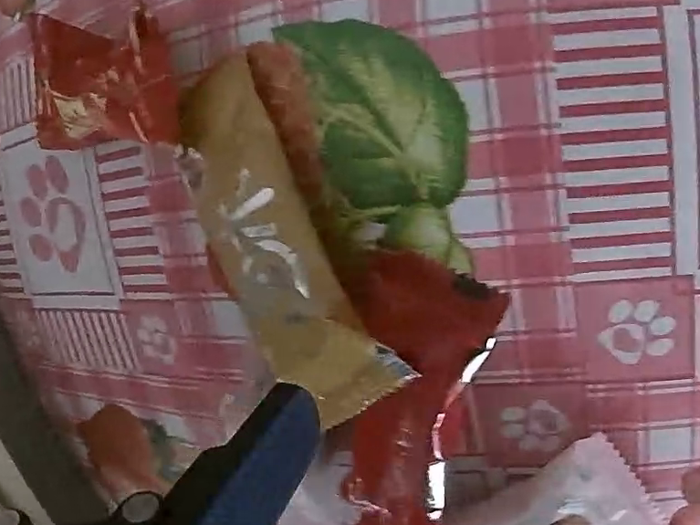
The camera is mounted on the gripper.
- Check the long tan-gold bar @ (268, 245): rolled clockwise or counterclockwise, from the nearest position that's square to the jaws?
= counterclockwise
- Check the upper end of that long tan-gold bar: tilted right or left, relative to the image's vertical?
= left
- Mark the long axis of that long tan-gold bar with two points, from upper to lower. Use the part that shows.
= (204, 66) and (352, 417)
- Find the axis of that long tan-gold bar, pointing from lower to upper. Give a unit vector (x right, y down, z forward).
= x=-0.42, y=-0.91, z=0.04
